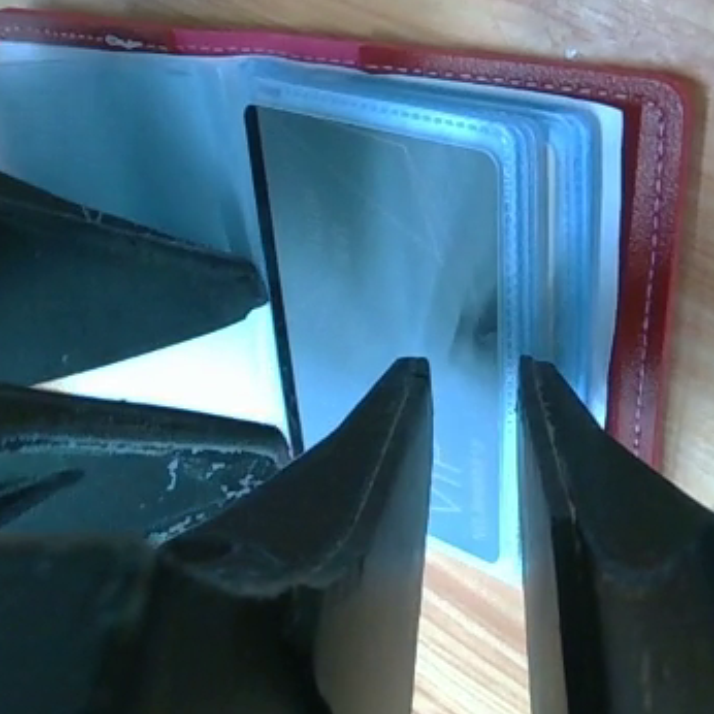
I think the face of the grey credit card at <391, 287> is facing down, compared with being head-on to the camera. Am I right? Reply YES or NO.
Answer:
YES
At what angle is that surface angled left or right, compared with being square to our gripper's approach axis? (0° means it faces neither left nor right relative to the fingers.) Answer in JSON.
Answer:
{"direction": "left", "degrees": 34}
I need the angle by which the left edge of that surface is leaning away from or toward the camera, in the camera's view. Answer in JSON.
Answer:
{"direction": "away", "degrees": 41}
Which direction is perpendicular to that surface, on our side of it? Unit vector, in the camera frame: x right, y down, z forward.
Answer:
[-0.63, 0.44, -0.64]
